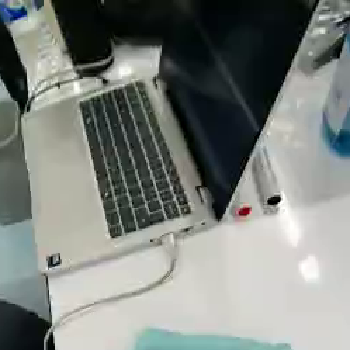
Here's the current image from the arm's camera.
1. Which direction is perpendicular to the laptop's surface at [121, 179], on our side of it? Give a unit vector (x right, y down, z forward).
x=-0.12, y=-0.74, z=-0.66
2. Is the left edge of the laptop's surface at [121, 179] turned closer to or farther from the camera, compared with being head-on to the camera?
Farther
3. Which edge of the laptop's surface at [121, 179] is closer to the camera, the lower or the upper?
Lower
